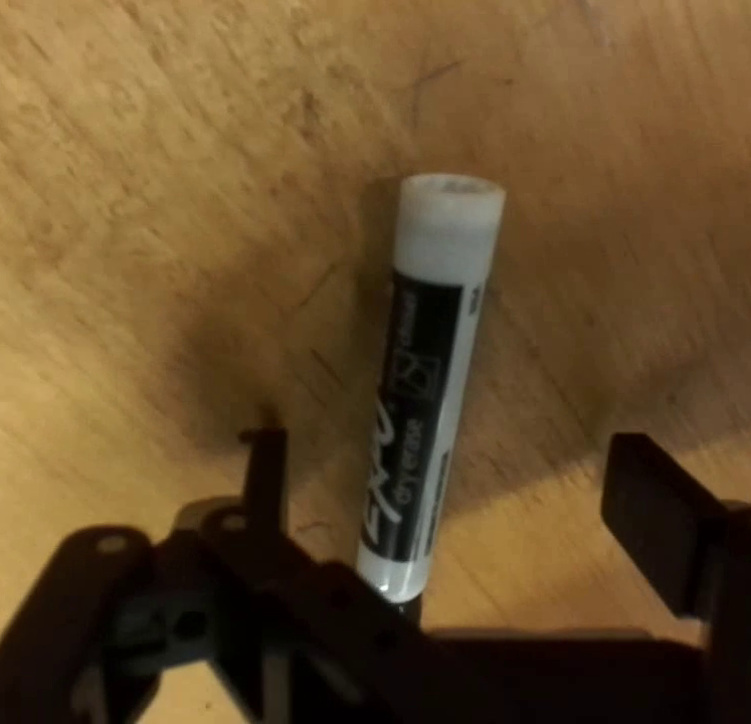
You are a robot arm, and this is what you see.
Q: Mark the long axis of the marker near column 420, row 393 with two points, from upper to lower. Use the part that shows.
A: column 457, row 175 and column 383, row 613
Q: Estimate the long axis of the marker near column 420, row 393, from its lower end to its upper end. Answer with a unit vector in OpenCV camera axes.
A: x=0.12, y=-0.89, z=-0.44
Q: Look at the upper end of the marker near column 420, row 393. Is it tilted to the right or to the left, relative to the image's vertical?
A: Right.
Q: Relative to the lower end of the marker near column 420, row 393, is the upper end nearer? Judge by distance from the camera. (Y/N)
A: Y
